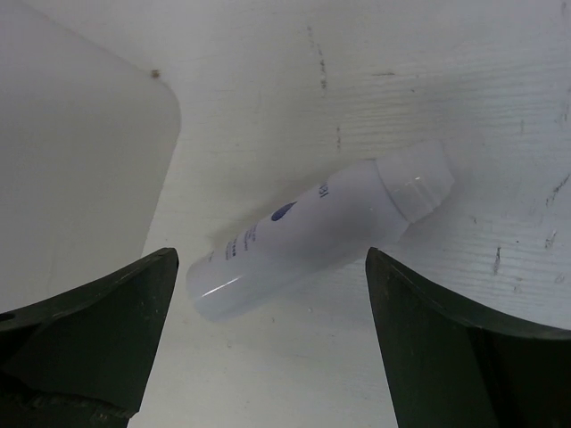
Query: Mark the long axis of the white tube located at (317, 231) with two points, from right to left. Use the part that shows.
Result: (447, 158) and (192, 300)
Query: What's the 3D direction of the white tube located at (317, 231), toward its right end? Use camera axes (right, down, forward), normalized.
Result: x=0.78, y=-0.47, z=-0.41
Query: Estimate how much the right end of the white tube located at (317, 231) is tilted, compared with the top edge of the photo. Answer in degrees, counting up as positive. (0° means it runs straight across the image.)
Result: 29
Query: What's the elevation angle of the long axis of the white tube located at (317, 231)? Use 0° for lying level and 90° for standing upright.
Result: 2°.
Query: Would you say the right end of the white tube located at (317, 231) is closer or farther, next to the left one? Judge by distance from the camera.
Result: Closer.
